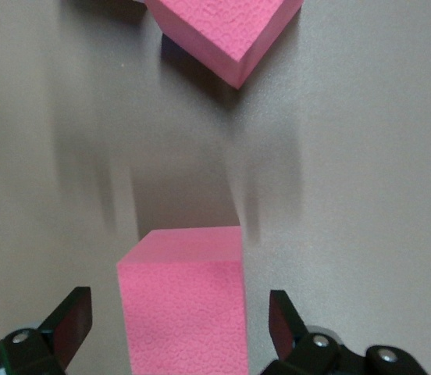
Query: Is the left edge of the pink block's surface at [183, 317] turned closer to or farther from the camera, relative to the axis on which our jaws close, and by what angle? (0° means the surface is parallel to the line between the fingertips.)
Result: 6 deg farther
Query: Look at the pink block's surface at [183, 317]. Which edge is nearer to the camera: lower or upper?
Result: upper
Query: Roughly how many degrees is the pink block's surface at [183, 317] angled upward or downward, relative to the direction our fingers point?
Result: 5 deg down
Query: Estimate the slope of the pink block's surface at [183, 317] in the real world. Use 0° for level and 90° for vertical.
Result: 2 deg
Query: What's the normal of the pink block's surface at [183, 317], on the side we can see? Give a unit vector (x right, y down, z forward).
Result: [-0.06, 0.16, -0.99]
